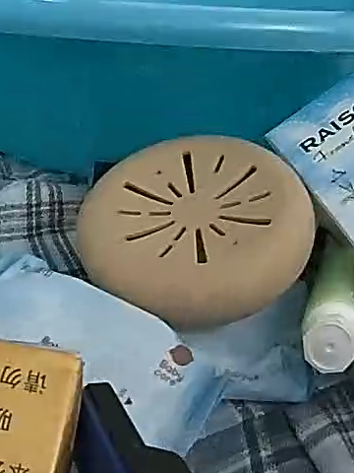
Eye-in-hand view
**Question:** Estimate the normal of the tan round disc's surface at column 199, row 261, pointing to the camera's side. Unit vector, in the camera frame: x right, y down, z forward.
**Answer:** x=-0.07, y=-0.71, z=-0.70

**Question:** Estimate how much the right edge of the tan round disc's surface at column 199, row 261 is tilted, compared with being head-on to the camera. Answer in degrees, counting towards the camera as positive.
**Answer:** 3

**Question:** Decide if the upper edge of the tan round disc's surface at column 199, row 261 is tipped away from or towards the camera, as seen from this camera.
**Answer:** Away from the camera.

